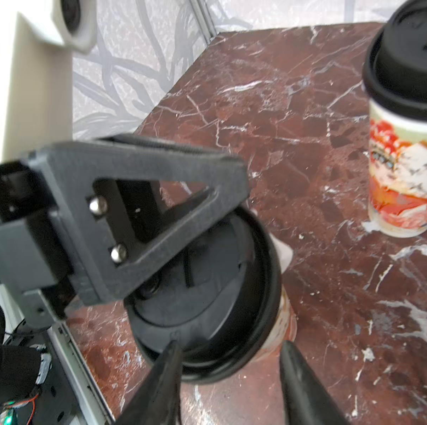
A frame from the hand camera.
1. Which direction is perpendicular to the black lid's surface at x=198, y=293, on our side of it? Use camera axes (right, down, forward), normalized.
[-0.45, -0.48, -0.76]
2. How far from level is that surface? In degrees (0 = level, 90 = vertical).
2 degrees
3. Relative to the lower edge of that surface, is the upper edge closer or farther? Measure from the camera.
farther
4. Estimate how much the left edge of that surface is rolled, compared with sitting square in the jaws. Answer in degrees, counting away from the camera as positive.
23
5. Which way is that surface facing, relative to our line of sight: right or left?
left
